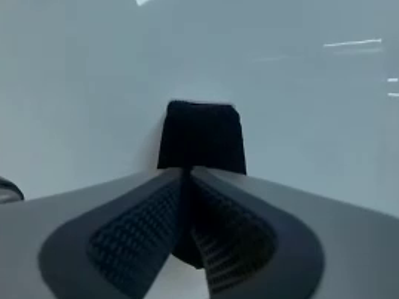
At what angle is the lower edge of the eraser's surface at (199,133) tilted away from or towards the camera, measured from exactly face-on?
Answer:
7° towards.
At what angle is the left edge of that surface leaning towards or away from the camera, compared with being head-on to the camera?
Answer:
2° towards.
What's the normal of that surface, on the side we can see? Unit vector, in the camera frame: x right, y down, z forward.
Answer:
[0.04, -0.06, -1.00]
